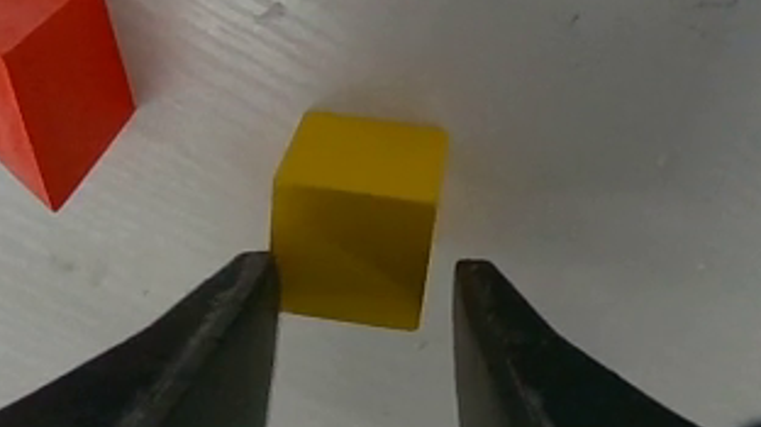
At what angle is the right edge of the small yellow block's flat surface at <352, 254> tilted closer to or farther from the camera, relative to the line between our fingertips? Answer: 7 degrees closer
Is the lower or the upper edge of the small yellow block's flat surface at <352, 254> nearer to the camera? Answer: upper
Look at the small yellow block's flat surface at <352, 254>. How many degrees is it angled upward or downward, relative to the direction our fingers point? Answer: 24 degrees up
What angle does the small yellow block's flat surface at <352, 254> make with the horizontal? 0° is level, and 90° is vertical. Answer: 3 degrees
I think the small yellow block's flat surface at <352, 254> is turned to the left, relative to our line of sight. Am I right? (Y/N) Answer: Y
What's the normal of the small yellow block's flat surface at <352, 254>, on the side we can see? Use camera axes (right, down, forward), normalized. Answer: x=-0.14, y=0.48, z=-0.87
